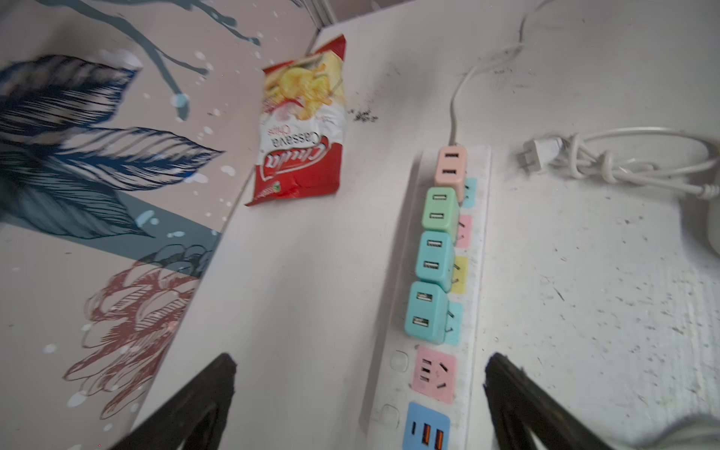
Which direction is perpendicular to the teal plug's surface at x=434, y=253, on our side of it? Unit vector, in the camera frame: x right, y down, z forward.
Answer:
[-0.35, -0.46, -0.82]
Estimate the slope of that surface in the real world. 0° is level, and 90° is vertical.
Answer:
5°
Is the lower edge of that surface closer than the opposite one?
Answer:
yes
